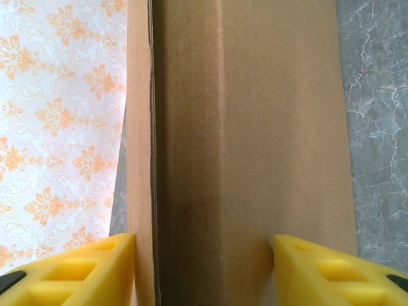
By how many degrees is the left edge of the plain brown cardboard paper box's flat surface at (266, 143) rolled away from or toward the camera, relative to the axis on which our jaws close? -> 46 degrees toward the camera
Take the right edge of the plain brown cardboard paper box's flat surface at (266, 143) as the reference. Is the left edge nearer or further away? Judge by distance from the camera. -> Nearer
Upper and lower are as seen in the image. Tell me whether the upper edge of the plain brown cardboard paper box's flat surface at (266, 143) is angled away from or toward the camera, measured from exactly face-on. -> Away from the camera
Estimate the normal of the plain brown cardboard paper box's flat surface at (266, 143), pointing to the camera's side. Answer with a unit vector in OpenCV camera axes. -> [0.71, -0.09, -0.70]
